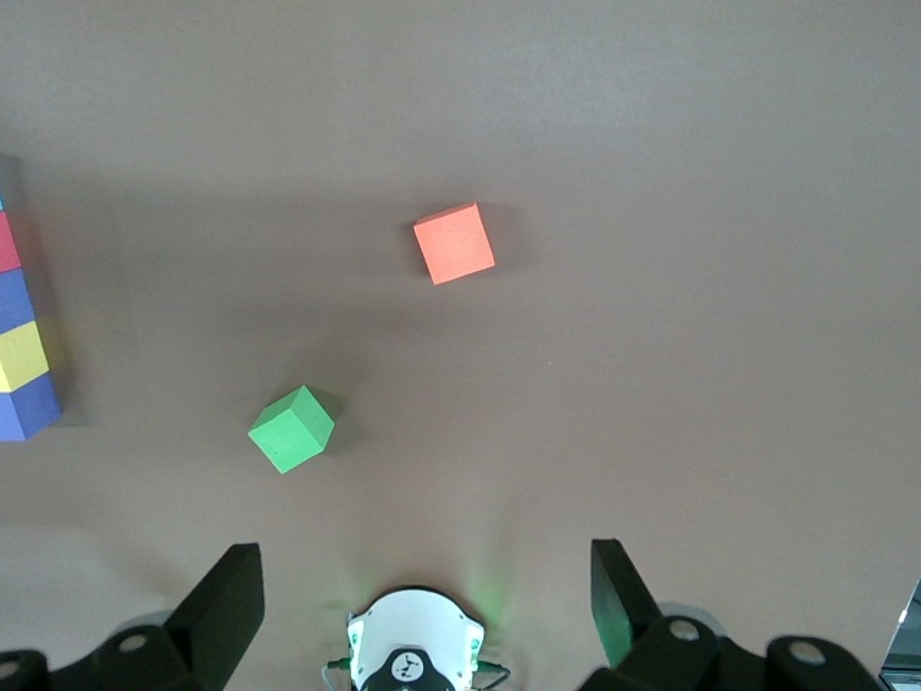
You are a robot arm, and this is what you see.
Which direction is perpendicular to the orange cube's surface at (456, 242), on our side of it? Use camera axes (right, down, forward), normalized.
(-0.01, 0.32, -0.95)
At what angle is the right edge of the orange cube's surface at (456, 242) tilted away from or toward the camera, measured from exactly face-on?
1° toward the camera
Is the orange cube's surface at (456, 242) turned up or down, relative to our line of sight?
down
